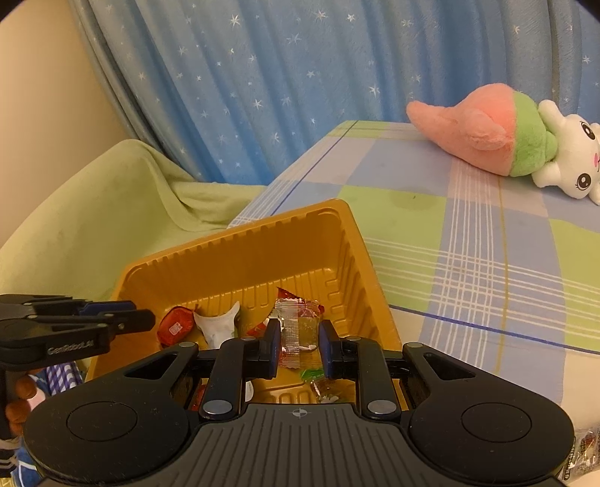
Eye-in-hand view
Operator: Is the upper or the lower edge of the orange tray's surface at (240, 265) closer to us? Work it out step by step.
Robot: Normal (right, down, forward): (0.02, 0.44, -0.90)
Result: The upper edge.
